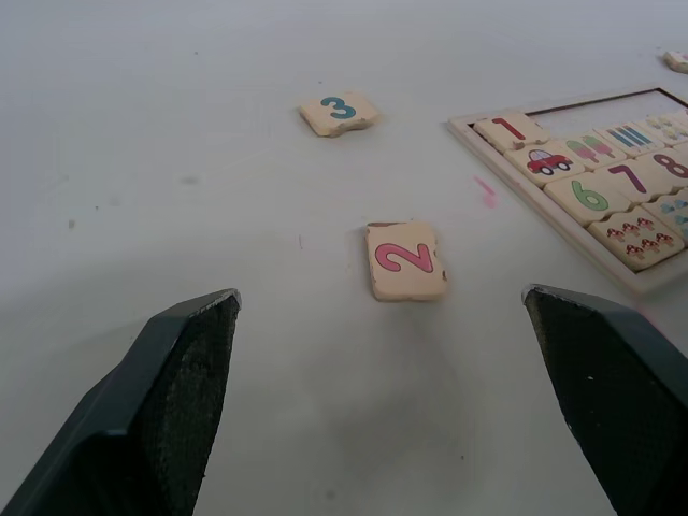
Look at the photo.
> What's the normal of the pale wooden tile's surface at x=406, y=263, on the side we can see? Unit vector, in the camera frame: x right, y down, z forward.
[0.15, -0.64, -0.75]
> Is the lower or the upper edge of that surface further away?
the upper edge
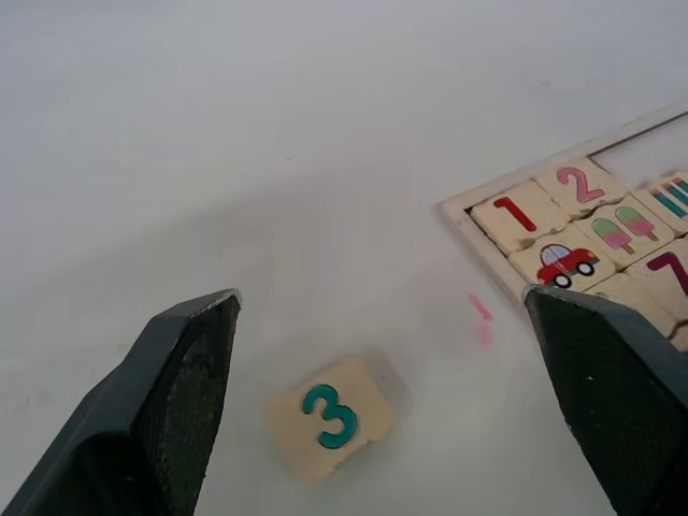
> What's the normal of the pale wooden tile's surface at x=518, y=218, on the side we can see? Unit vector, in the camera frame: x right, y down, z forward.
[-0.03, -0.55, -0.84]
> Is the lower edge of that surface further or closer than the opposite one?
closer
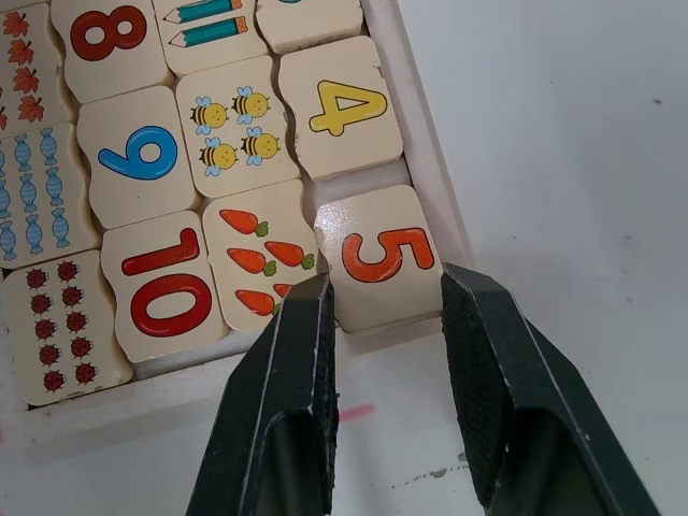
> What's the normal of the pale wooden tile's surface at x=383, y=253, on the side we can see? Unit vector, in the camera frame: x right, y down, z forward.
[-0.11, -0.30, -0.95]
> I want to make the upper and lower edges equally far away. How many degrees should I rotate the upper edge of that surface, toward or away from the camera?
turn it toward the camera by 18°
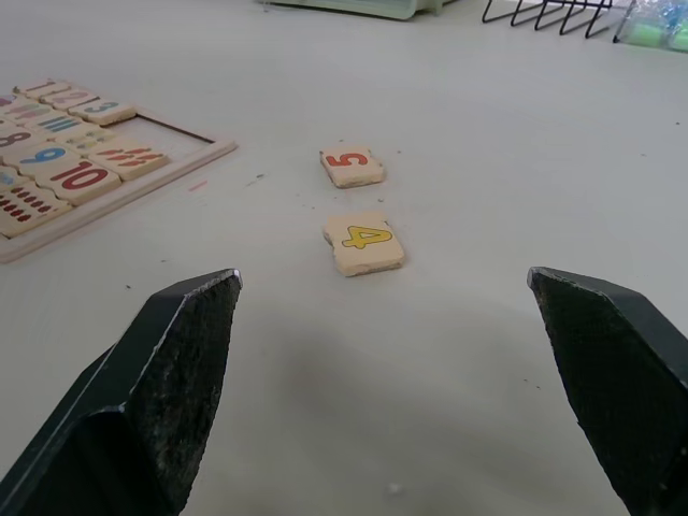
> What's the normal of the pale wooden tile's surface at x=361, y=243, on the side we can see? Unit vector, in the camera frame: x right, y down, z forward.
[0.00, -0.78, -0.63]
